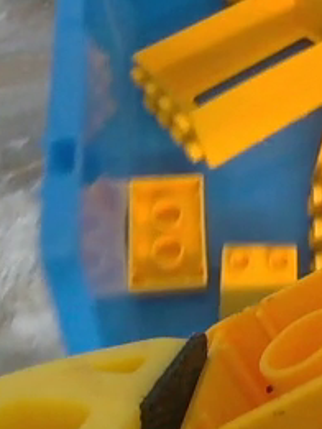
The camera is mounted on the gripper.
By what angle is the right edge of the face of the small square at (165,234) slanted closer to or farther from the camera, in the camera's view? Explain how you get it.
Normal (right, down, forward): [-0.10, -0.26, -0.96]
Result: 6° closer
